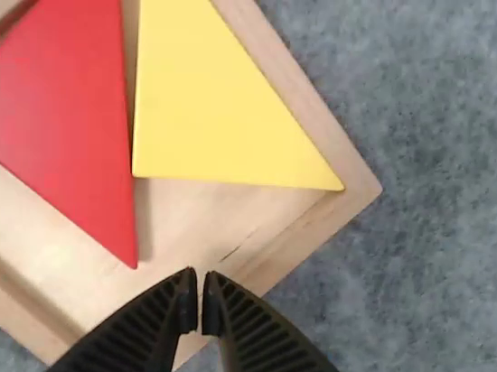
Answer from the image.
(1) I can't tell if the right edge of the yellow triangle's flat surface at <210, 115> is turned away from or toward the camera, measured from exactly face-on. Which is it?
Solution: away
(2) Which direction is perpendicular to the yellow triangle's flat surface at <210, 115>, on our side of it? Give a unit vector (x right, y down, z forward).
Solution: [0.27, 0.15, -0.95]
